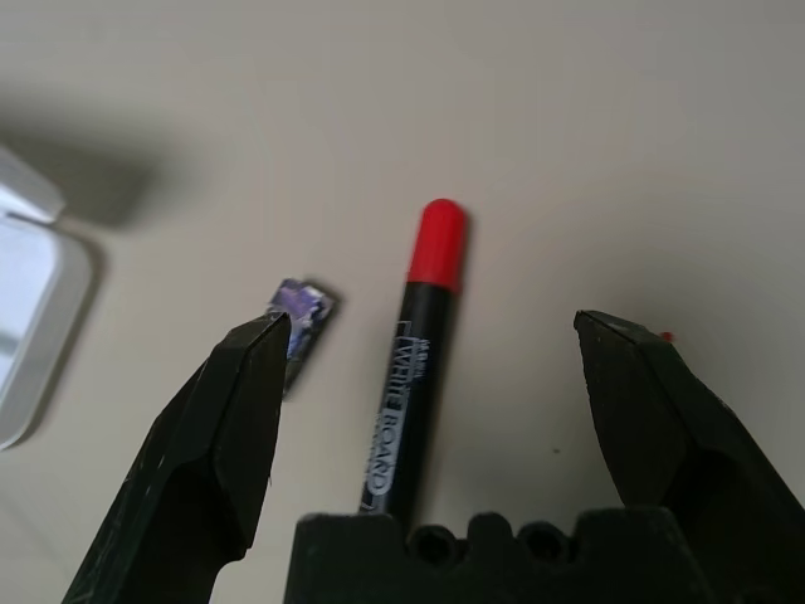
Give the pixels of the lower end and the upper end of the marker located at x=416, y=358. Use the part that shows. x=382, y=526 and x=448, y=199
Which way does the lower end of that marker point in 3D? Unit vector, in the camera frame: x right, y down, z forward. x=-0.20, y=0.95, z=-0.23
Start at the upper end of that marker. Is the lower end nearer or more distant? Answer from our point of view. Nearer.
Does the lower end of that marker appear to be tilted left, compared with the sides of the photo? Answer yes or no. Yes.
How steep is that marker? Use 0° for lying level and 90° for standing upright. 4 degrees.
